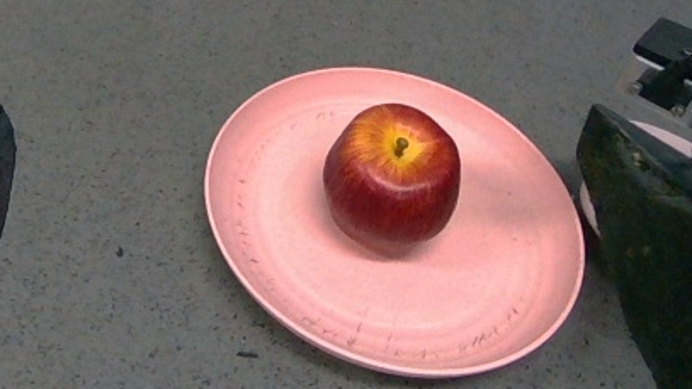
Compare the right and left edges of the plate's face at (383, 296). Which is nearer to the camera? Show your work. Normal (right, down, forward): [0.16, -0.60, -0.78]
Result: left
